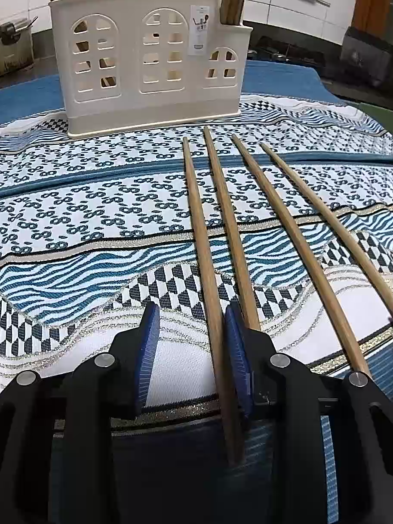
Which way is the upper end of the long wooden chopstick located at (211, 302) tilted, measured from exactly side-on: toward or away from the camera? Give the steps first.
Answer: Ends: upper (184, 137); lower (236, 464)
Axis, lower to upper (right, down, forward): x=-0.12, y=-0.83, z=0.54
Result: away
